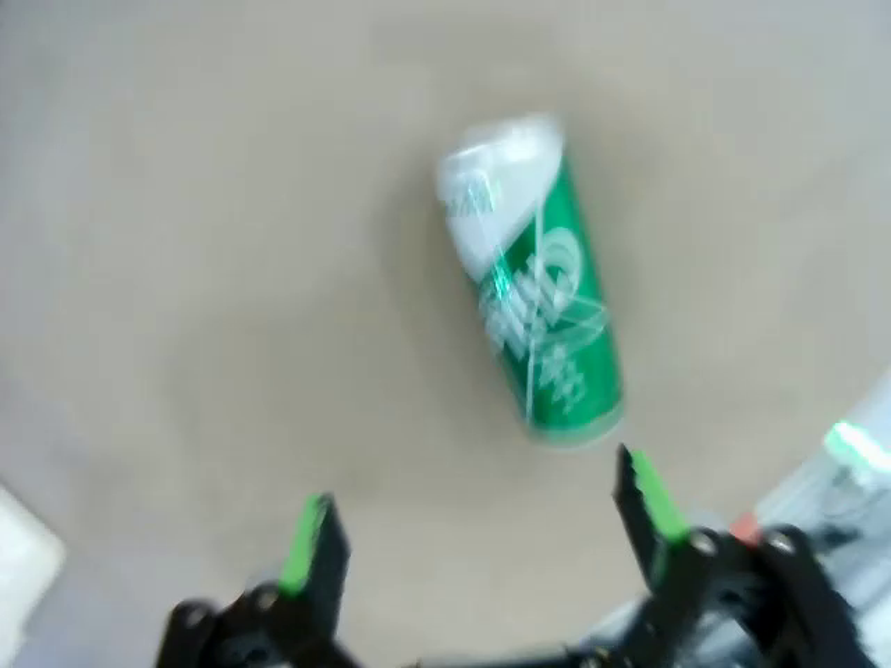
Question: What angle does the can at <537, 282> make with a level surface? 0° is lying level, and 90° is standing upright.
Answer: 1°

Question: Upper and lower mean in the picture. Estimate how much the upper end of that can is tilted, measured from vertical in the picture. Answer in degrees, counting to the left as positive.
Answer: 18

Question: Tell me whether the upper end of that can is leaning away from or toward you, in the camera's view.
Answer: toward

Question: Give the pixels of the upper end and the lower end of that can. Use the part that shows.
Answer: <483, 125> and <585, 441>

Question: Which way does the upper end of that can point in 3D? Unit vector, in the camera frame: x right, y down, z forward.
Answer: (-0.35, -0.88, -0.33)

